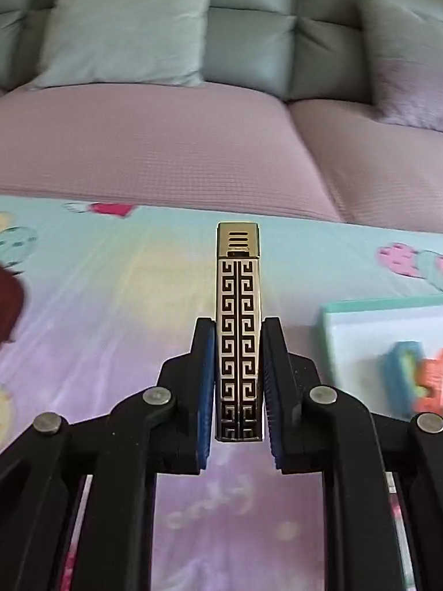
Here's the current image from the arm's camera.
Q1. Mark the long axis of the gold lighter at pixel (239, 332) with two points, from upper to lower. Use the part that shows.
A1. (238, 222) and (239, 441)

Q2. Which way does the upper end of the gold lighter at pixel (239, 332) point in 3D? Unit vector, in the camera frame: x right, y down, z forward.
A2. (0.02, -0.92, 0.38)

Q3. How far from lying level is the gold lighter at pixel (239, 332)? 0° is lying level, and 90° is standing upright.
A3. 18 degrees

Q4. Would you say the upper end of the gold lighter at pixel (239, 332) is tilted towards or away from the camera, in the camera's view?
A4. away from the camera

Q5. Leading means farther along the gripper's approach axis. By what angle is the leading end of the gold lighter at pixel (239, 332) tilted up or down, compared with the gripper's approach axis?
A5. up by 43 degrees

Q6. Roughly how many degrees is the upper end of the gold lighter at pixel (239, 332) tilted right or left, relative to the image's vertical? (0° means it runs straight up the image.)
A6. 0 degrees

